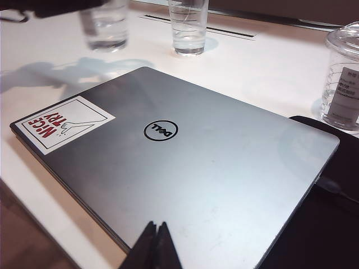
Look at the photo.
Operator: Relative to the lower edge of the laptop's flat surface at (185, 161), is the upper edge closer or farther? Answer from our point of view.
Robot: Farther
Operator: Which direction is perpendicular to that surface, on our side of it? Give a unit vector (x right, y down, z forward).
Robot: [-0.05, -0.78, -0.62]
